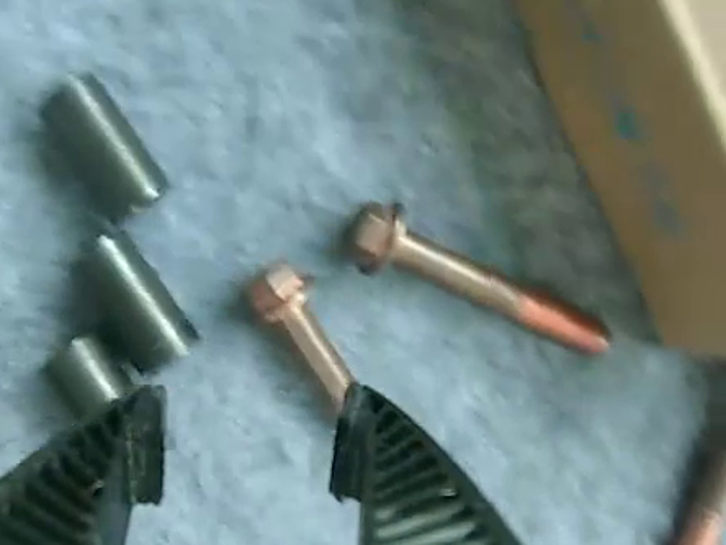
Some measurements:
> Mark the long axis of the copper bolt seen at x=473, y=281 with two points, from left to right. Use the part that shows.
x=353, y=224 and x=608, y=346
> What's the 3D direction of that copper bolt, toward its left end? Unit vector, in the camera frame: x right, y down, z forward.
(-0.85, -0.40, -0.33)
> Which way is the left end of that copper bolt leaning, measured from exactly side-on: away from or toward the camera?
Toward.
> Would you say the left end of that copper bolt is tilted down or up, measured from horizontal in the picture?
Up.
